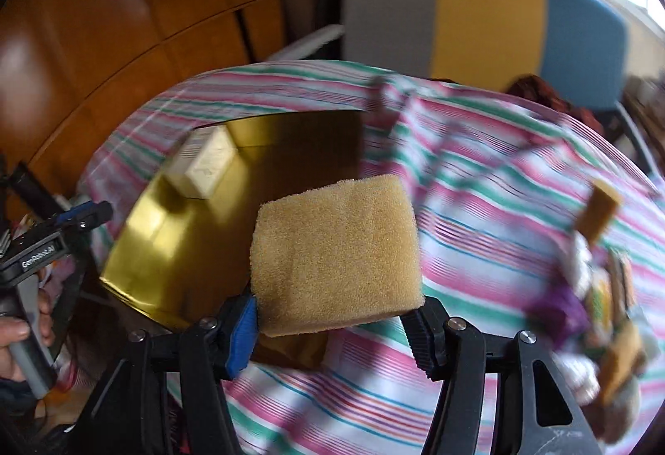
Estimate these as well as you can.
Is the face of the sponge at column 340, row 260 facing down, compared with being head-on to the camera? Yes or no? no
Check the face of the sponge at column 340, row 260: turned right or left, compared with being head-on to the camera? left
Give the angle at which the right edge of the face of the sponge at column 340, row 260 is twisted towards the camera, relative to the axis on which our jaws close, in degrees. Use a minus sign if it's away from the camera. 12
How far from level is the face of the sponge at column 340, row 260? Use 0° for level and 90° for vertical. 7°
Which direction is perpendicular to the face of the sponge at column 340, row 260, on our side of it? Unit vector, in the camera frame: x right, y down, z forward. [-0.20, -0.44, -0.88]
